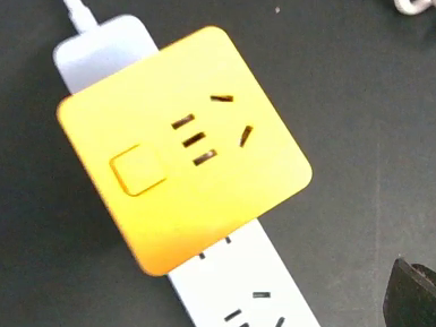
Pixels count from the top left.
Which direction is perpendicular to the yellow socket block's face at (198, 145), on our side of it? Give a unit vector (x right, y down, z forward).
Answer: x=0.18, y=-0.17, z=-0.97
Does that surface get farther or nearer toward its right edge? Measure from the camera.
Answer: farther
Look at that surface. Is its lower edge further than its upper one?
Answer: no
